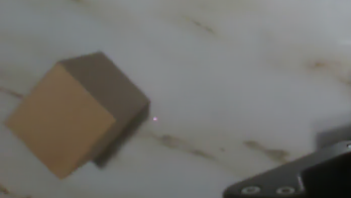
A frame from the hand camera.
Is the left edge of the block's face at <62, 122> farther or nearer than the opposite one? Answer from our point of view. Farther
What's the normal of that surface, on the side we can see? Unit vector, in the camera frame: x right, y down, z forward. x=-0.37, y=0.17, z=-0.91
